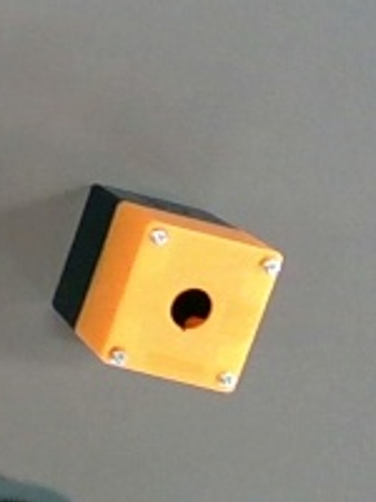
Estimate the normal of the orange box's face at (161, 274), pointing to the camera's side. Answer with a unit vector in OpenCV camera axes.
x=0.45, y=0.32, z=-0.84

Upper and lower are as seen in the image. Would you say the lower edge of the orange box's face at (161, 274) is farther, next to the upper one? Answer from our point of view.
yes

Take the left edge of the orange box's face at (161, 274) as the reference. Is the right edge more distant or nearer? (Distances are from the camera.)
more distant

